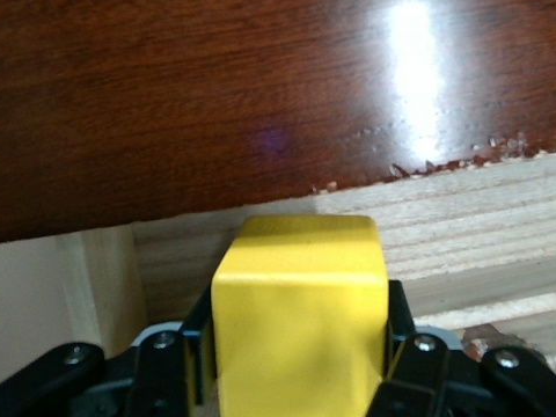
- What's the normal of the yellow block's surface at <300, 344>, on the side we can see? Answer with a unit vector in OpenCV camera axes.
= (-0.10, 0.32, -0.94)
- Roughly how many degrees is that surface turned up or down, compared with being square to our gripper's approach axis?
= 3° down.
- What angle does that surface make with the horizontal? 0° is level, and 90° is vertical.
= 7°.
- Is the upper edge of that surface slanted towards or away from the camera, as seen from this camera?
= Towards.
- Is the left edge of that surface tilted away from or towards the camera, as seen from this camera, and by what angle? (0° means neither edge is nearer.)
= 3° away.
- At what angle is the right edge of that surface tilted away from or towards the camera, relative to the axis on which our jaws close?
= 1° away.
